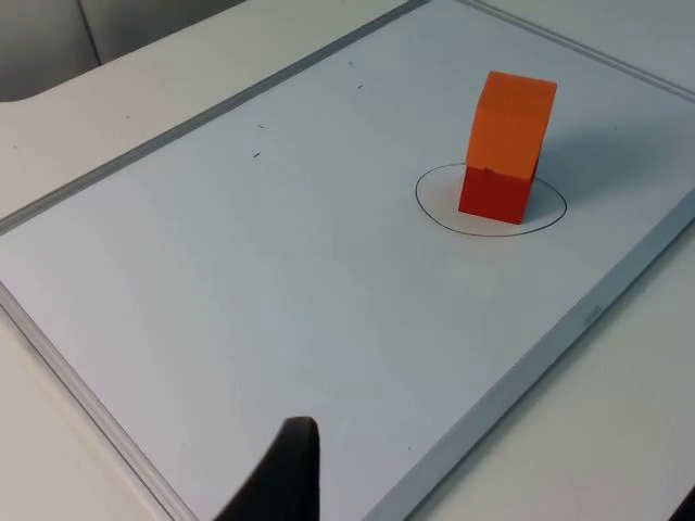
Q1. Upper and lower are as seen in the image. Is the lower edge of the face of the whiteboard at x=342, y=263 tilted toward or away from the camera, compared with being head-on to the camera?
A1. Toward

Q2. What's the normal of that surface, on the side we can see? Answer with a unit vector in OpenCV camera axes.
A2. [-0.04, -0.67, -0.74]

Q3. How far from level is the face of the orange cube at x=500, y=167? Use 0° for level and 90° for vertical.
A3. 90 deg

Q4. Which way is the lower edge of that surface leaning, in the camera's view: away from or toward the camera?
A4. Away

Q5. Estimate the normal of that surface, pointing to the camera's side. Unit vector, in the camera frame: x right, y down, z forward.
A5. [-0.33, 0.71, -0.63]

